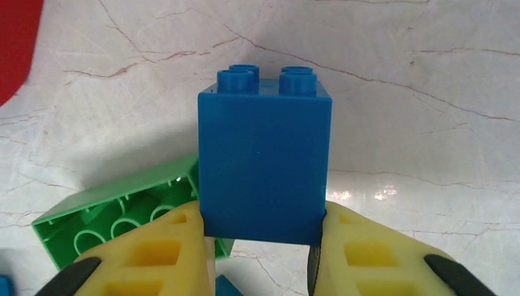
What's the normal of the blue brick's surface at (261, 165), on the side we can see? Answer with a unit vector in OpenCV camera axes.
(-0.08, 0.34, -0.94)
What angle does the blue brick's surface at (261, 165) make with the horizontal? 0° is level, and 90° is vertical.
4 degrees
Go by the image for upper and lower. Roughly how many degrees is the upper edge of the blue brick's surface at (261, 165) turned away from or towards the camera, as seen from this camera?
23 degrees towards
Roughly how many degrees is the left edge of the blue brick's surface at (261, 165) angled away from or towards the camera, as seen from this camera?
5 degrees away
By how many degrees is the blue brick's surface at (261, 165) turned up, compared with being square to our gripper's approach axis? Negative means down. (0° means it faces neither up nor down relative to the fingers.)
14
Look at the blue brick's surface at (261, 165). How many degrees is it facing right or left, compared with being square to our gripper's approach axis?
5 degrees left
